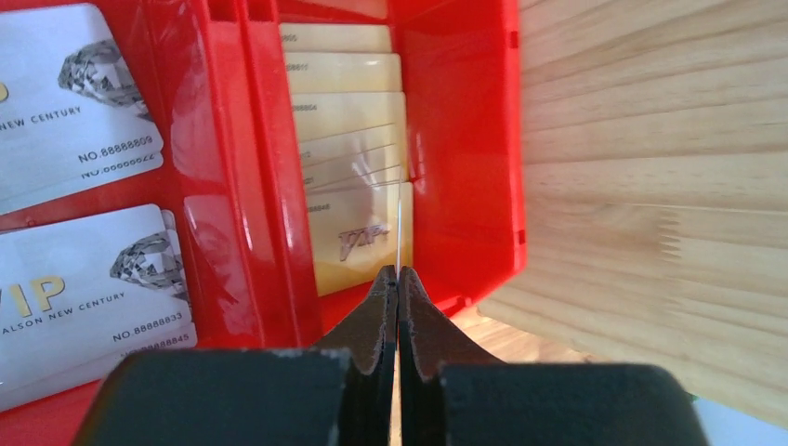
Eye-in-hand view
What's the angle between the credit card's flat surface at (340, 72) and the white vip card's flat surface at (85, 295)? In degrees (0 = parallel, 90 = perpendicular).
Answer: 2°.
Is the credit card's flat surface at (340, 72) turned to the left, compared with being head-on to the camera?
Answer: No.
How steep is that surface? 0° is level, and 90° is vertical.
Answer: 3°.
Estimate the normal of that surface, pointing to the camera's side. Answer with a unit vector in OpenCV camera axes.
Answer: x=0.60, y=0.14, z=-0.78
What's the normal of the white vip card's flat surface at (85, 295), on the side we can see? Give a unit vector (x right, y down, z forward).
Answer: x=0.59, y=0.11, z=-0.80
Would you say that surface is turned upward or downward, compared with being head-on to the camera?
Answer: Down.
